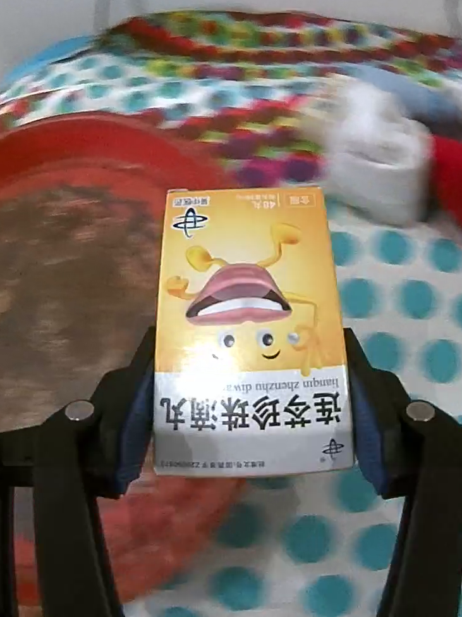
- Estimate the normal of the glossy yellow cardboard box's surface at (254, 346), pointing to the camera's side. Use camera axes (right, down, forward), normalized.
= [-0.05, -0.31, -0.95]
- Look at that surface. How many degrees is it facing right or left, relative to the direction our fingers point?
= 2 deg left
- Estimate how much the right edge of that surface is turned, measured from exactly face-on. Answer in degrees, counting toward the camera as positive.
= 0
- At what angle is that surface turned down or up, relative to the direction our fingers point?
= 45 deg up
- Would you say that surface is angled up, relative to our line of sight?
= yes
